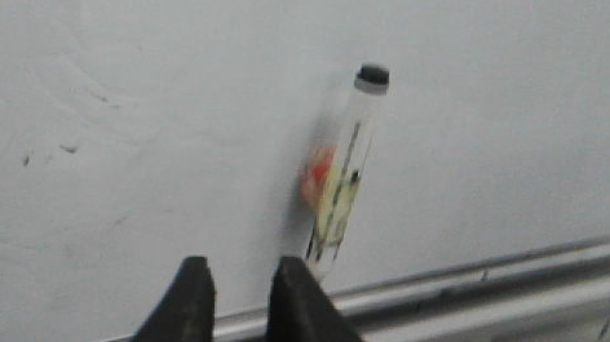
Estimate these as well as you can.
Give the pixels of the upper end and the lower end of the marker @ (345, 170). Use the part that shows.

(375, 64) and (314, 278)

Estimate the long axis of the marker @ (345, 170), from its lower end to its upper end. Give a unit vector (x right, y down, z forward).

x=0.22, y=-0.85, z=-0.49

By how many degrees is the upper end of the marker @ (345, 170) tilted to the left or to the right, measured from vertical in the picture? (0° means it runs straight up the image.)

Right by 16 degrees.

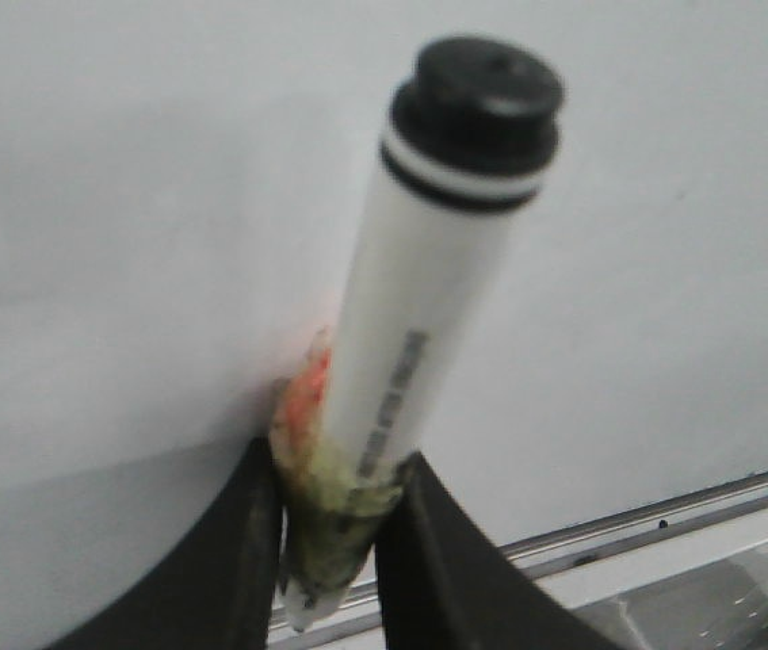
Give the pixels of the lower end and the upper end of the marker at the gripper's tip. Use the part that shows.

(293, 626) and (504, 43)

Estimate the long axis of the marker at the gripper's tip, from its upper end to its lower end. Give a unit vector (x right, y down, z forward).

x=-0.22, y=0.67, z=0.71

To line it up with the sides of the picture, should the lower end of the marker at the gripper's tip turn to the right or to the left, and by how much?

Turn it right by 20 degrees.

